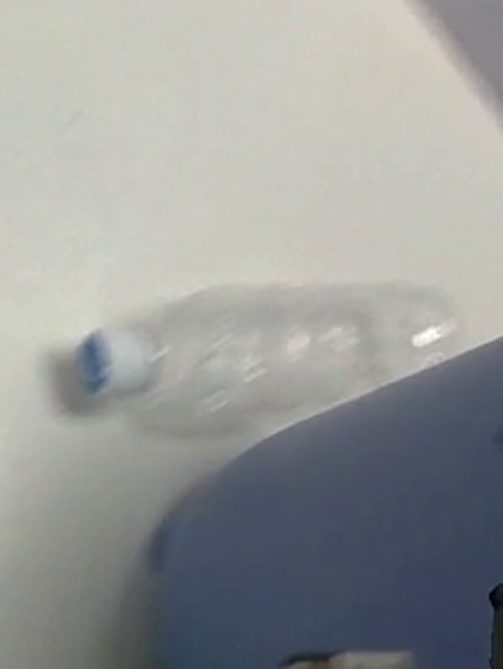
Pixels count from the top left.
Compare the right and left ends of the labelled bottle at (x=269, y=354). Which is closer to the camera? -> left
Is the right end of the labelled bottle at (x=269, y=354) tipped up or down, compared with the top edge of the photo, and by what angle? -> 9° up
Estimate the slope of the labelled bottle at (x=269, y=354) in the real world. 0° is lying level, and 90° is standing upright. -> 2°
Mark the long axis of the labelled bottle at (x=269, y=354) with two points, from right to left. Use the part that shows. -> (x=460, y=325) and (x=80, y=384)
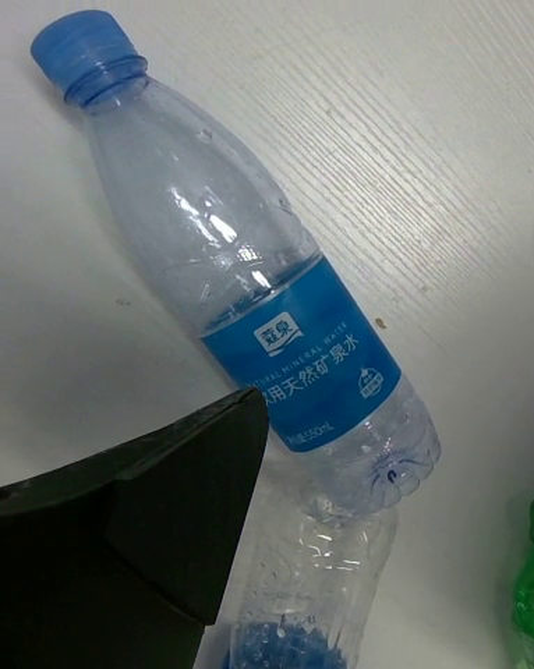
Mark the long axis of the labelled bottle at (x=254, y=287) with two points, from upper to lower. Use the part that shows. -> (x=60, y=19) and (x=407, y=495)
